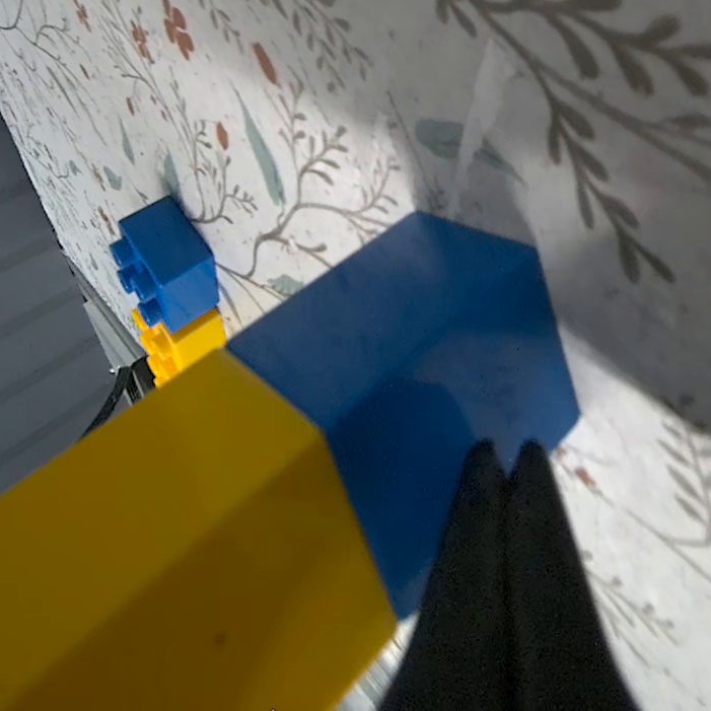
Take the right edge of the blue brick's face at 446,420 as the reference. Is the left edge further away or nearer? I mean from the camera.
nearer
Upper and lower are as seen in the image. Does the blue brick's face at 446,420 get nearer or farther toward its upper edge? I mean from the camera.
nearer
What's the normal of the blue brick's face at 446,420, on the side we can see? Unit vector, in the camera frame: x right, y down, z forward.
(0.48, 0.36, -0.80)
